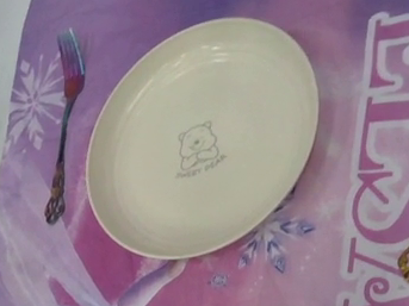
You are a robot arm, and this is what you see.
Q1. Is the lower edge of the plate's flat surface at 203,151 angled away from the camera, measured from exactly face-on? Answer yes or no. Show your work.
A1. Normal (right, down, forward): (-0.42, -0.41, -0.81)
Result: No.

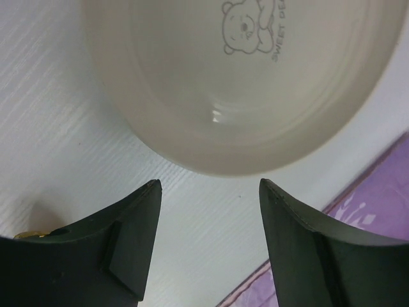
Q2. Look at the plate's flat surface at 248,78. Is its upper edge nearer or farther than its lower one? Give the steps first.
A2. Normal (right, down, forward): (0.26, 0.42, -0.87)
Result: Nearer.

